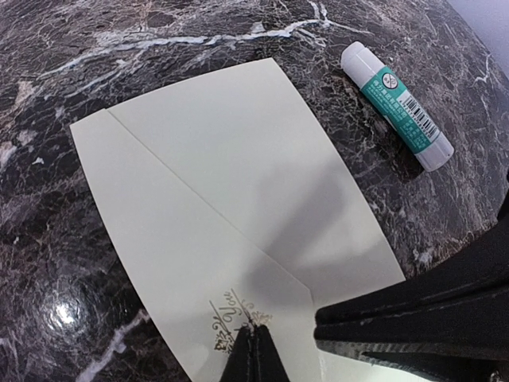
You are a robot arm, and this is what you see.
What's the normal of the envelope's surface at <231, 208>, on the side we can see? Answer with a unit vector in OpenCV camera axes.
[0.26, -0.29, -0.92]
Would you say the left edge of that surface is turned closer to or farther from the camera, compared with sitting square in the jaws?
Closer to the camera.
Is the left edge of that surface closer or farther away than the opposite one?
Closer.
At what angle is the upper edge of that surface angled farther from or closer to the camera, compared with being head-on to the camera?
13° farther from the camera.
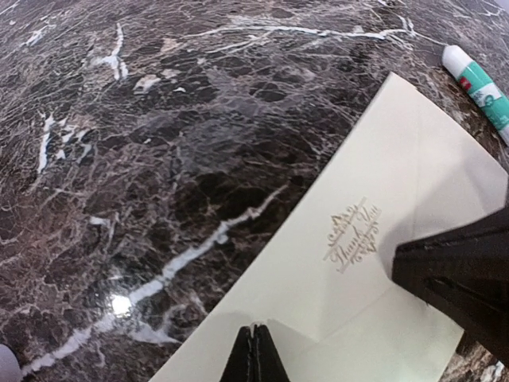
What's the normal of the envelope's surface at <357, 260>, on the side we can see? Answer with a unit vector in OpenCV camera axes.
[0.04, -0.36, -0.93]
